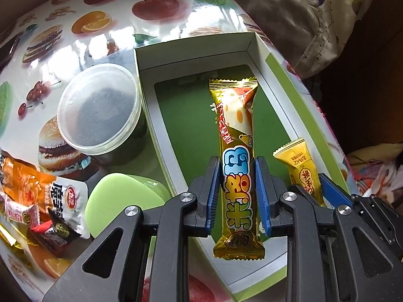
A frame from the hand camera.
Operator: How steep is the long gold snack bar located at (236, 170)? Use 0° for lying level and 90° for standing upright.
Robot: 9°
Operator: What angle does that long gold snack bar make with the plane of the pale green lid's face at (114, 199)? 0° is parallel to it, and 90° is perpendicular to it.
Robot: 4°
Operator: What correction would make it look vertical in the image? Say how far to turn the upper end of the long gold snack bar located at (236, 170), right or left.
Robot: turn it right by 3°
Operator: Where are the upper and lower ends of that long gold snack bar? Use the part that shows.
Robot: (232, 77) and (241, 261)
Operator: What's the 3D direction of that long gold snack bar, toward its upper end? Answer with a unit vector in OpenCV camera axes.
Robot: (-0.01, -0.99, 0.11)
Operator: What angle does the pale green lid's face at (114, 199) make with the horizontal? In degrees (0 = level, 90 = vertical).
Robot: 9°
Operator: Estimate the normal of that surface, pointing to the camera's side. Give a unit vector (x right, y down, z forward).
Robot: (0.23, -0.18, -0.96)
